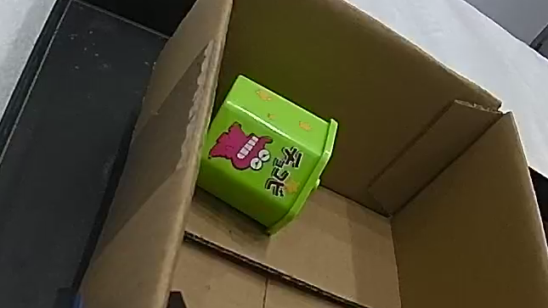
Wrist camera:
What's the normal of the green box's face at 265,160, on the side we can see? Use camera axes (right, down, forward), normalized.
[-0.02, 0.30, -0.95]

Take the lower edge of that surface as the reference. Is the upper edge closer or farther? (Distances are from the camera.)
Closer.

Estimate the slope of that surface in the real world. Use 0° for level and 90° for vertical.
67 degrees.

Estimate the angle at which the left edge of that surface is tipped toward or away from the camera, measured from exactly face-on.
Away by 2 degrees.

